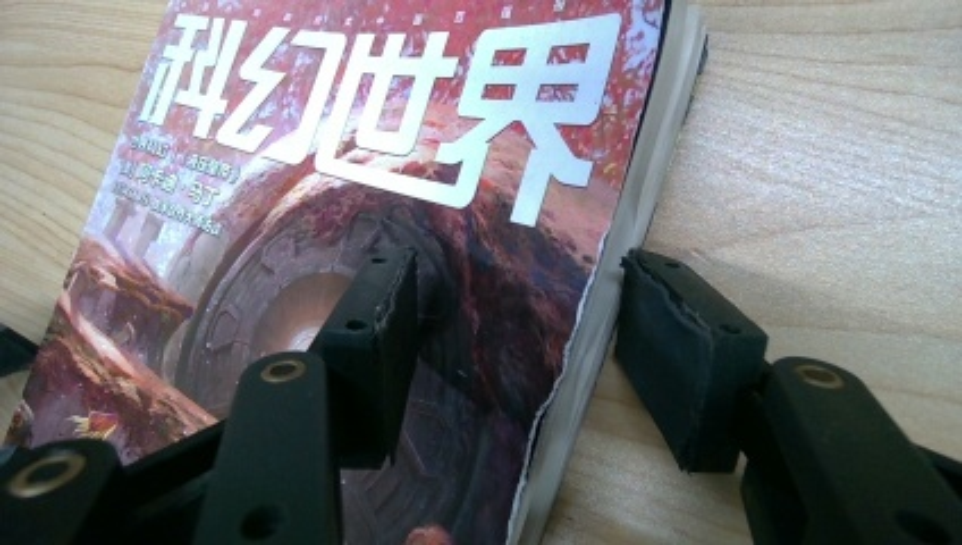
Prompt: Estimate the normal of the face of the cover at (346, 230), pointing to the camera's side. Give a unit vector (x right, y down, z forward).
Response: x=-0.42, y=-0.15, z=-0.90

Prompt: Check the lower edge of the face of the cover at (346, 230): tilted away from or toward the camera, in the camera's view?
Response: toward

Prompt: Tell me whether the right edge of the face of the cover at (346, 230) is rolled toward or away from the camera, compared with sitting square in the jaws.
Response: toward

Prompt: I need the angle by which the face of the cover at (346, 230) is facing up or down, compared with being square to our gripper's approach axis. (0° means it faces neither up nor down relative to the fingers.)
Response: 26° up

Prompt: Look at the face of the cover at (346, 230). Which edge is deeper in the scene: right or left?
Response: left

